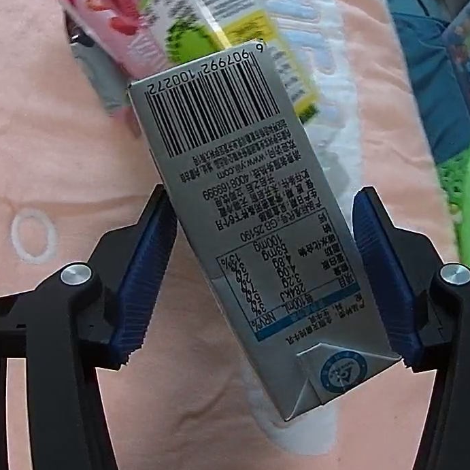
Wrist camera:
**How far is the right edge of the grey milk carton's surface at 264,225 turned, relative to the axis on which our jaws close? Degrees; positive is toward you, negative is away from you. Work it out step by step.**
Normal (right, down, forward): x=0.16, y=0.10, z=-0.98
Line between the fingertips: x=1.00, y=0.01, z=-0.05
Result: -12

